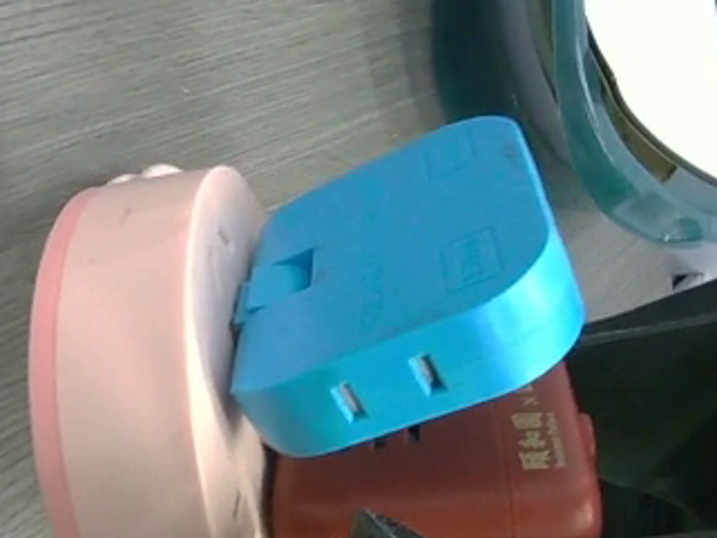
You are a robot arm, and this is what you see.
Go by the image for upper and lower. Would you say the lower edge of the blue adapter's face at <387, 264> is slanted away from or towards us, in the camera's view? Towards us
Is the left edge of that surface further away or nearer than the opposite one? Further away
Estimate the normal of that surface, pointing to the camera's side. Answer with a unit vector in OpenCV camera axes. (-0.39, -0.79, -0.47)
